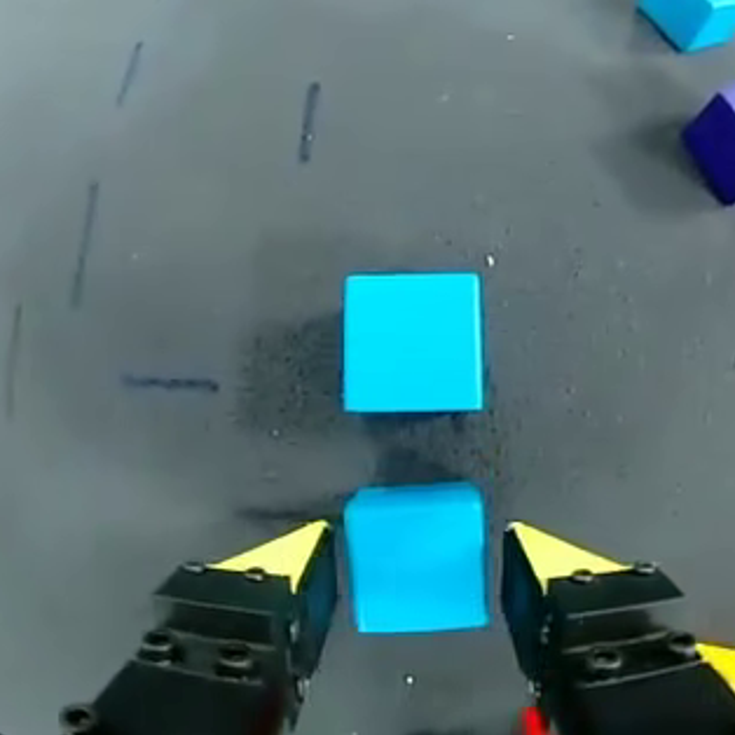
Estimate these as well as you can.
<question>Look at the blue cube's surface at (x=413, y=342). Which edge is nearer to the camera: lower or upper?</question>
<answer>the lower edge</answer>
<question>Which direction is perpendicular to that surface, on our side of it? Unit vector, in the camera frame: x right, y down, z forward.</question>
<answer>x=-0.12, y=-0.10, z=-0.99</answer>
